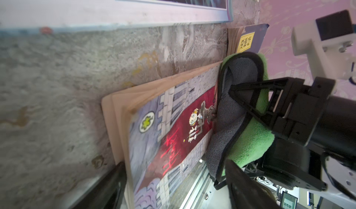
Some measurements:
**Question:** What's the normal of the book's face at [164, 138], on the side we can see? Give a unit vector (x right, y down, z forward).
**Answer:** (0.79, 0.27, -0.55)

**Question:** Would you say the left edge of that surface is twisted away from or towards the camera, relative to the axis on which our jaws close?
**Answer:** towards the camera

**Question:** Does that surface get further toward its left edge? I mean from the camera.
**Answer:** no

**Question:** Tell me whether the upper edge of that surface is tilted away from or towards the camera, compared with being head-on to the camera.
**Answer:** towards the camera

